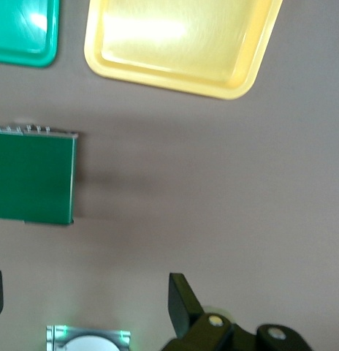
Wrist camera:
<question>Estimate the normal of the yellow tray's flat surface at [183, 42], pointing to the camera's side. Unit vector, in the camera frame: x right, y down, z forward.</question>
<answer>(0.17, 0.36, -0.92)</answer>
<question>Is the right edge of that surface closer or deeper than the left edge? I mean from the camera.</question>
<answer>Deeper</answer>
